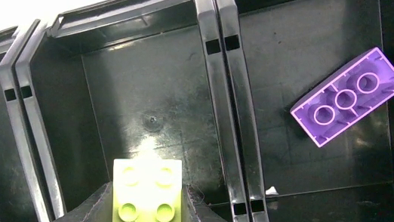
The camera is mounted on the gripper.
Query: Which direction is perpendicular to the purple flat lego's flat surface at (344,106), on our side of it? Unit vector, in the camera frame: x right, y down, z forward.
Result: (-0.14, -0.07, -0.99)
